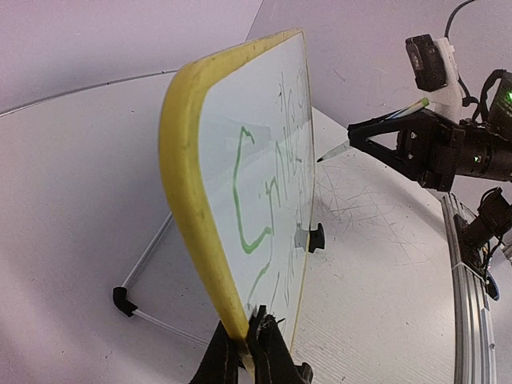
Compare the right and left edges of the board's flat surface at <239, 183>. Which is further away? Right.
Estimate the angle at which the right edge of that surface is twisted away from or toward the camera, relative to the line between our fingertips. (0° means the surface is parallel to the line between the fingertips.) 73 degrees away.
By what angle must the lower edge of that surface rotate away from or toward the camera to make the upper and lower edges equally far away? 0 degrees.
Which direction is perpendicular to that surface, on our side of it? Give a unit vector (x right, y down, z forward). (0.96, 0.01, -0.28)
